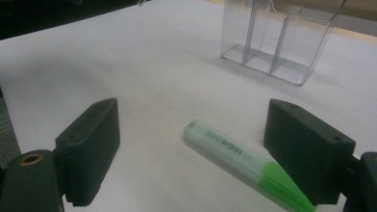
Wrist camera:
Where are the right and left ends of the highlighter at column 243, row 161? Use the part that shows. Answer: column 316, row 208 and column 186, row 124
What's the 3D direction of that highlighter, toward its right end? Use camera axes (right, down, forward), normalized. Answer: (0.76, 0.45, -0.47)
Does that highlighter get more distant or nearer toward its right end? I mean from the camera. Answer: Nearer.
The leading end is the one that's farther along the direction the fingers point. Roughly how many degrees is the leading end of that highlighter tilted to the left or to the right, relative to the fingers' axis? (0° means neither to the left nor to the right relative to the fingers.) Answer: 48 degrees to the left.
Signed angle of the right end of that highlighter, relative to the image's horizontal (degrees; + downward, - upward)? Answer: 33
